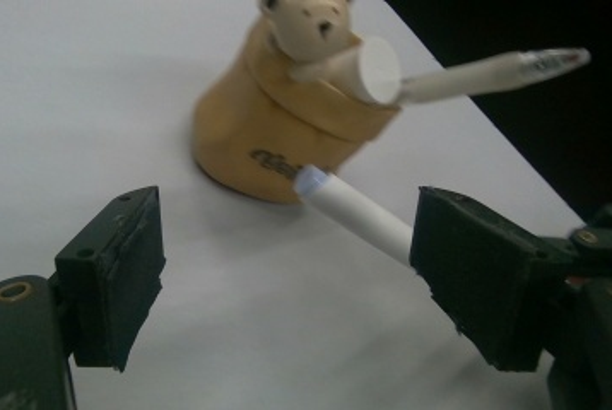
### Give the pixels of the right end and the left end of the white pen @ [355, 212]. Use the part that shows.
[418, 253] and [297, 174]

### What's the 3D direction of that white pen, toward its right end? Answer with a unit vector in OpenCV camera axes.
x=0.76, y=0.48, z=0.45

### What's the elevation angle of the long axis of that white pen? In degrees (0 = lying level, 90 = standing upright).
7°.

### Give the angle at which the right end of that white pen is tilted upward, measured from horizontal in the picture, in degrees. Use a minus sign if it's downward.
-33

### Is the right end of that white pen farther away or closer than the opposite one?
Farther away.

